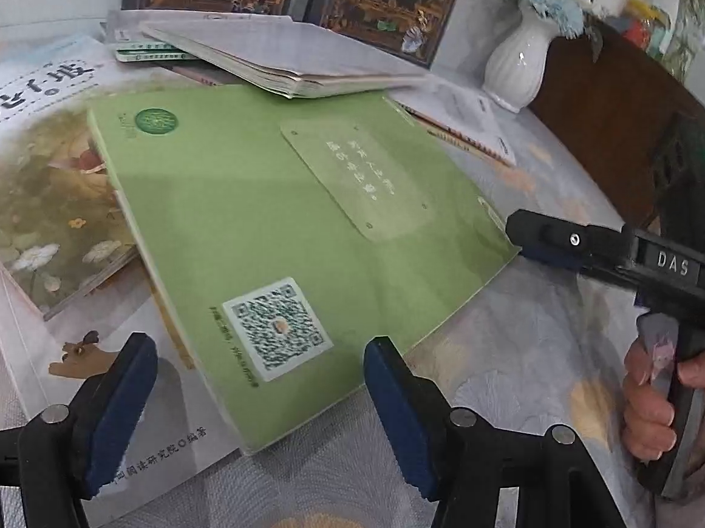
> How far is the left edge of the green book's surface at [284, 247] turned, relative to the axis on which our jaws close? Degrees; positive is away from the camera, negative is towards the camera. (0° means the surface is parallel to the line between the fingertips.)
-17
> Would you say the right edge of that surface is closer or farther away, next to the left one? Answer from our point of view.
farther away
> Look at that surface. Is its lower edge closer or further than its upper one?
closer
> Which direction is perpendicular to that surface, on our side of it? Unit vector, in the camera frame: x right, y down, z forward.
[0.49, -0.51, -0.71]
